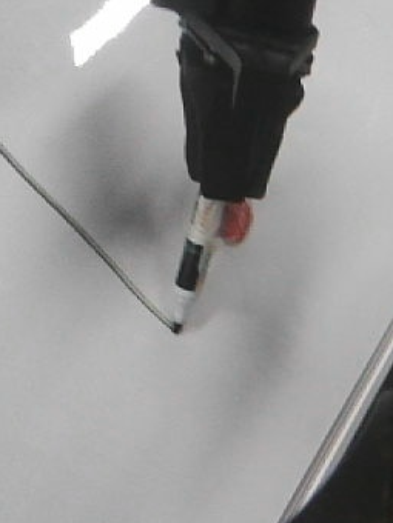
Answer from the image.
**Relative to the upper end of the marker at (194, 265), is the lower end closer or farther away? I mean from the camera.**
Farther away

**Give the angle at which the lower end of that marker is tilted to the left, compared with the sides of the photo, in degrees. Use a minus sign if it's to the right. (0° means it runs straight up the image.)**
16

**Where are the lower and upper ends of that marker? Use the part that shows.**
(175, 333) and (212, 198)

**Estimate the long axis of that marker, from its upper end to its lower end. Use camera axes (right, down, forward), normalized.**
(-0.23, 0.87, 0.44)

